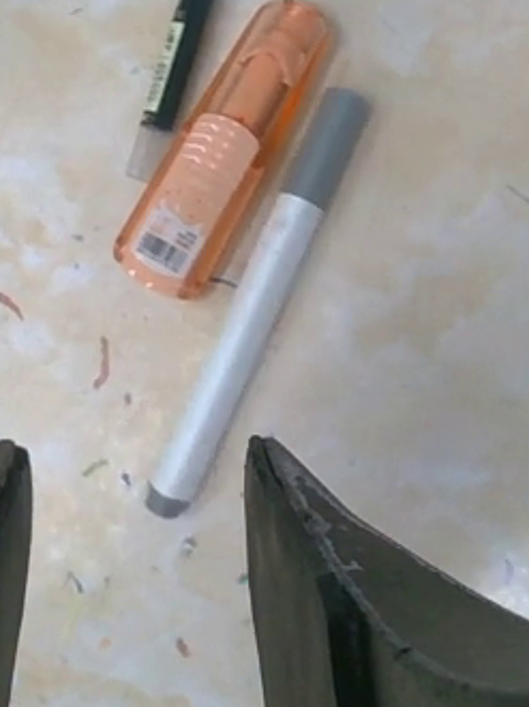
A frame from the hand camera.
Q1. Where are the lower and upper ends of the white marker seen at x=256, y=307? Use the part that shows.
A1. x=163, y=517 and x=352, y=92

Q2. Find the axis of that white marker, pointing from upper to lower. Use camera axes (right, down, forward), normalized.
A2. [-0.41, 0.91, 0.09]

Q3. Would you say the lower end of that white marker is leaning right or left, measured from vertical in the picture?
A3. left

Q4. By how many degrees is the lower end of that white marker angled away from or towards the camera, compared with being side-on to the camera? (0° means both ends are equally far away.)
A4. 3 deg away

